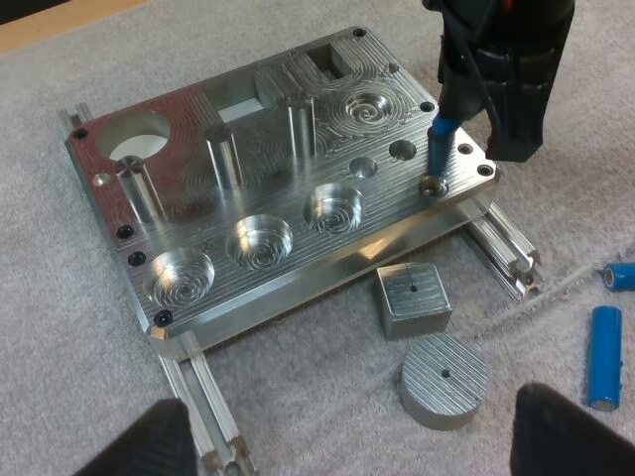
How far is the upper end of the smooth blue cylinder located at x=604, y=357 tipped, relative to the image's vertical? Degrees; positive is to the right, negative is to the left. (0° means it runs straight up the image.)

1

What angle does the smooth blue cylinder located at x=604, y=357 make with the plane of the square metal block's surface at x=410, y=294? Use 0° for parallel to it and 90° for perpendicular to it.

2°

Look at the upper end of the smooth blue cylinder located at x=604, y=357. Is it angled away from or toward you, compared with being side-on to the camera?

Away

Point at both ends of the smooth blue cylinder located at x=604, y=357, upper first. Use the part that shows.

x=605, y=305 and x=603, y=410

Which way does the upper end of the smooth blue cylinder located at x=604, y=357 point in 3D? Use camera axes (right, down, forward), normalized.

x=0.27, y=-0.79, z=0.55

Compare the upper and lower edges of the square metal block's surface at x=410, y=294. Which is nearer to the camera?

Lower

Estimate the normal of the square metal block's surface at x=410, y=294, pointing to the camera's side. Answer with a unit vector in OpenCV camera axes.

x=-0.04, y=-0.56, z=-0.83

